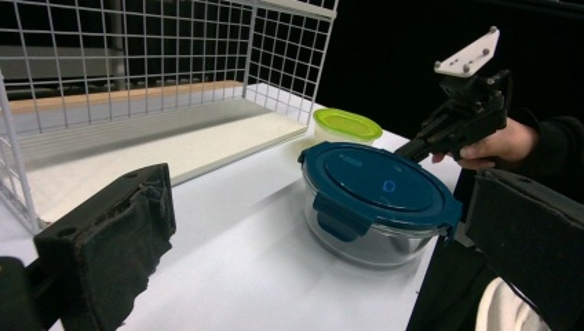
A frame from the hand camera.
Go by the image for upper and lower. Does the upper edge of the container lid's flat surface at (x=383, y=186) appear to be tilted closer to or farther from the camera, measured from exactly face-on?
Farther.
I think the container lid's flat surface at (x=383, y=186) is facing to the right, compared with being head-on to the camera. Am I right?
Yes.
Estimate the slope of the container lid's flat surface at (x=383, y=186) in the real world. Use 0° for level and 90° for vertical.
2°.
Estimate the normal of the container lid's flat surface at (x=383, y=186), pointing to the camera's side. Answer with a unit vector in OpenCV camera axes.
x=0.19, y=-0.84, z=-0.50
